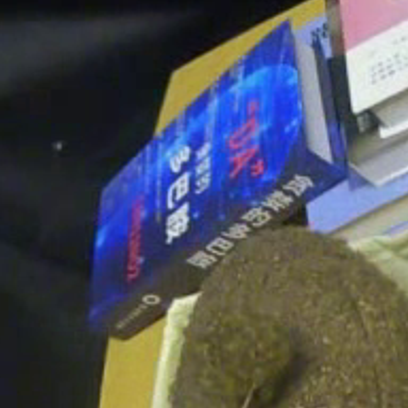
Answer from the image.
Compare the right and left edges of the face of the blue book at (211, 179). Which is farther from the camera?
the left edge

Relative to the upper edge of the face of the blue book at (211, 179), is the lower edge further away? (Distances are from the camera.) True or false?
false

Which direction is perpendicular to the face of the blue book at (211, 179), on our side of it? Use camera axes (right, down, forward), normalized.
[-0.79, -0.38, -0.49]

